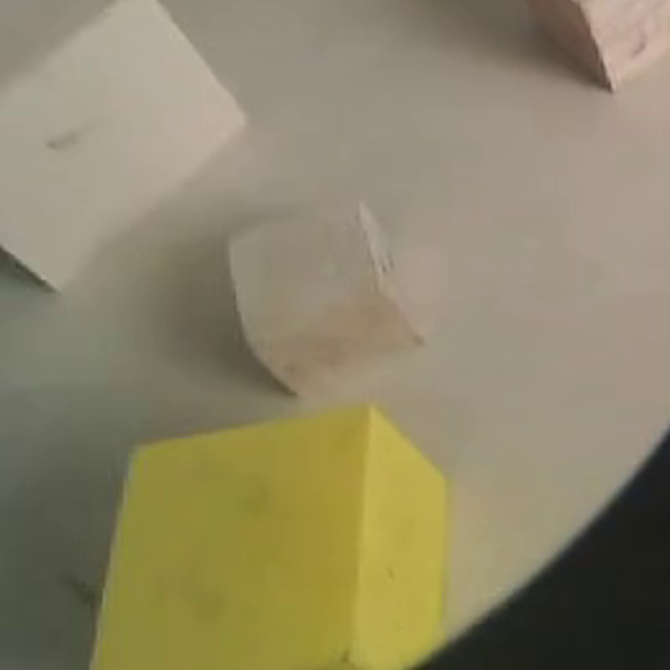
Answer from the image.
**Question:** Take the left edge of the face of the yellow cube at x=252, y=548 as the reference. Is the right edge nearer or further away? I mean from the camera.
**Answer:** nearer

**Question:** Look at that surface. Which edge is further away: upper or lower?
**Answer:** upper

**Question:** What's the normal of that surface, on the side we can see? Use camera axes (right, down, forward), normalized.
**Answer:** x=-0.38, y=-0.45, z=-0.81

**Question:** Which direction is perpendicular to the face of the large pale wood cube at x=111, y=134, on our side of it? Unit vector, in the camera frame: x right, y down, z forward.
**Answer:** x=0.69, y=0.58, z=-0.44

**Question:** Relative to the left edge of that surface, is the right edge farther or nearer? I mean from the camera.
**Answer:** farther

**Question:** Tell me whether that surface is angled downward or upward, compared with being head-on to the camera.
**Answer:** down

